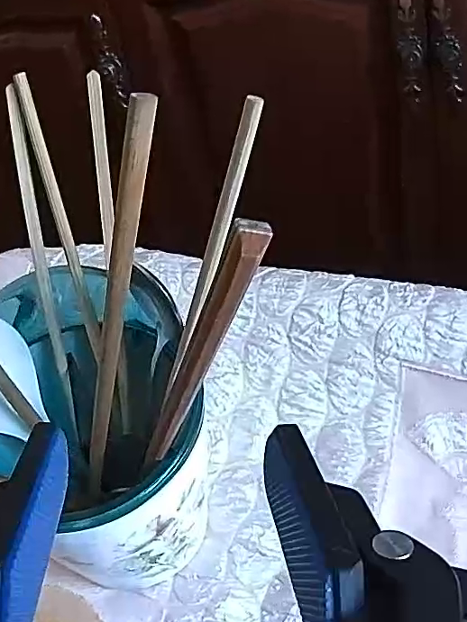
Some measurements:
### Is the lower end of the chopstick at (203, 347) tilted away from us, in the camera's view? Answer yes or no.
yes

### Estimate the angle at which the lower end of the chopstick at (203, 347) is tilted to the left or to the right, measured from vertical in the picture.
to the left by 24°

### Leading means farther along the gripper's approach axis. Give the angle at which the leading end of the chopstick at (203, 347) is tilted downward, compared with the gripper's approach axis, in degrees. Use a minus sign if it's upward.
62

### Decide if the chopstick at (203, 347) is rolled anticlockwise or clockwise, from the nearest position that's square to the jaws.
clockwise

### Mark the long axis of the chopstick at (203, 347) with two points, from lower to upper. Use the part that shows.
(146, 473) and (257, 220)

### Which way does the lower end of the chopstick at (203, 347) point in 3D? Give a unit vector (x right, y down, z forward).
[-0.32, 0.71, 0.63]

